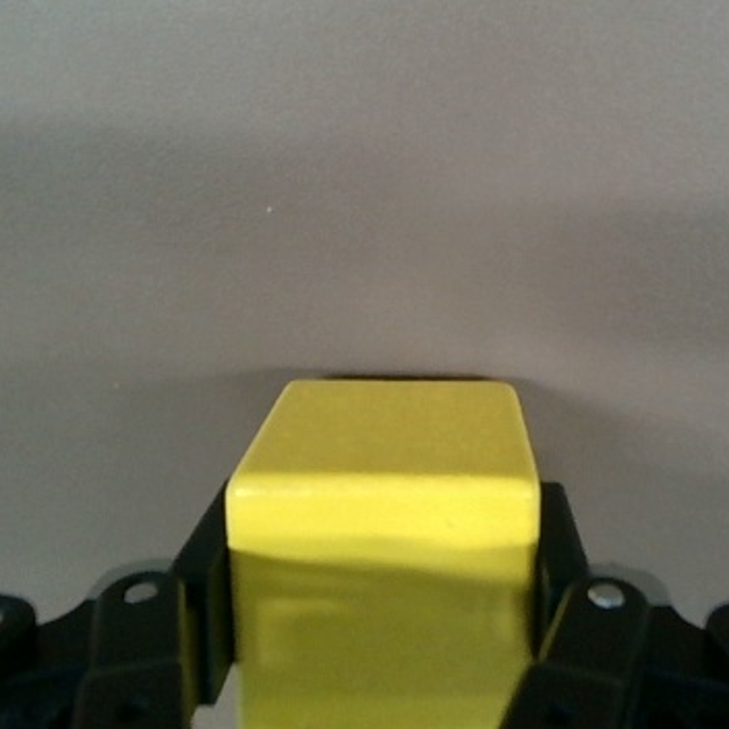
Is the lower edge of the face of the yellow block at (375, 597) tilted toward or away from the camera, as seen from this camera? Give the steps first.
Normal (right, down, forward): x=-0.06, y=0.26, z=-0.96
Result: Away from the camera.
